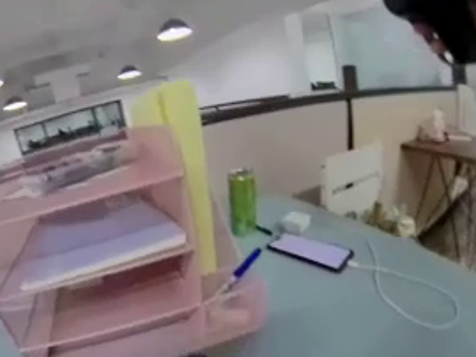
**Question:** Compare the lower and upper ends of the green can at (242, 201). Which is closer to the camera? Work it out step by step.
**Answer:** Ends: upper (241, 169); lower (243, 234)
Axis, lower to upper (right, down, forward): x=-0.06, y=-0.96, z=-0.27
Result: Upper

